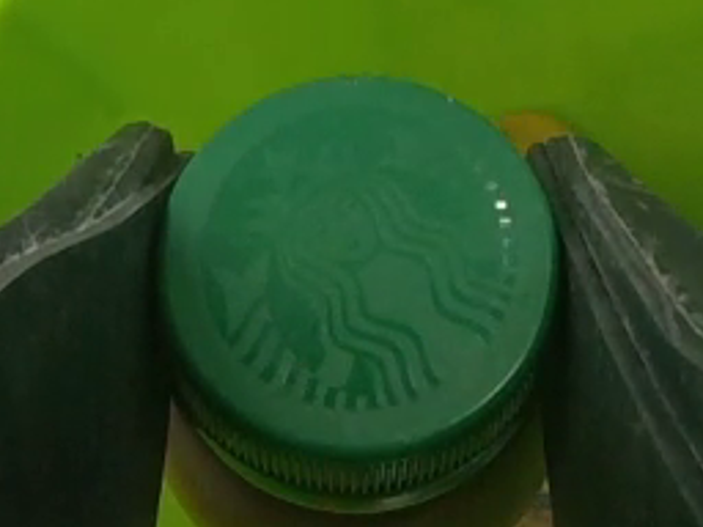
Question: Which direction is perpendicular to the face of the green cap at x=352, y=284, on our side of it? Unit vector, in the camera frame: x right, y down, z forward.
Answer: [-0.09, -0.40, -0.91]

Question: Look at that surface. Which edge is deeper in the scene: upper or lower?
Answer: the upper edge

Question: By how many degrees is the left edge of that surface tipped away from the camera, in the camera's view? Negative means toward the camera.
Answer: 6

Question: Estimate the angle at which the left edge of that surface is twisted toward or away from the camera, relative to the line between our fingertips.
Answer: away from the camera by 4°

